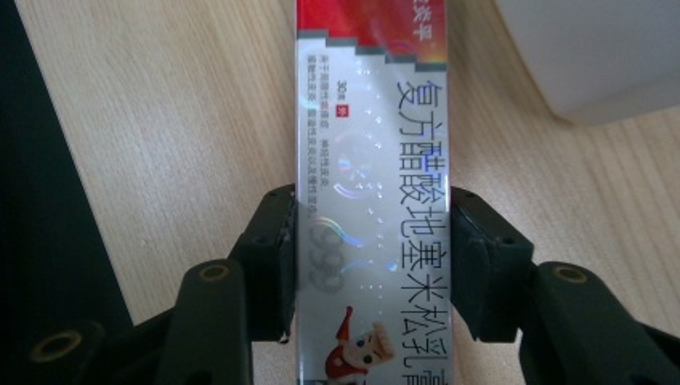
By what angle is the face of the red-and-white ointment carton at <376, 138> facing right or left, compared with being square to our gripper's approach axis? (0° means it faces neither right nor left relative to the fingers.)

5 degrees left

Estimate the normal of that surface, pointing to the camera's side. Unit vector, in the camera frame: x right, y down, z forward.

x=-0.08, y=0.00, z=-1.00

